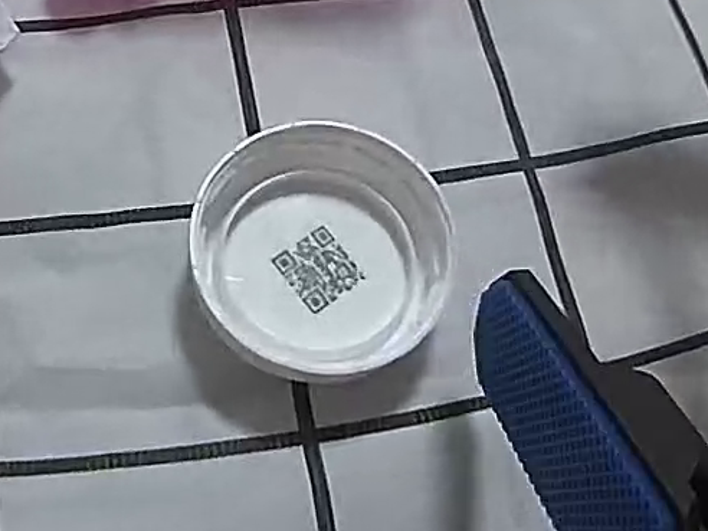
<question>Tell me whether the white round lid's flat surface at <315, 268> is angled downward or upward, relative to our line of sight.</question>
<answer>Up</answer>
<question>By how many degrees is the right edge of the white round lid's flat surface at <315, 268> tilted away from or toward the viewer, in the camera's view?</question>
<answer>Away by 9°</answer>
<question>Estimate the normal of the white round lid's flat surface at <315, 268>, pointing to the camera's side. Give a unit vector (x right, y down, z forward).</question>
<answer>[0.19, -0.34, -0.92]</answer>
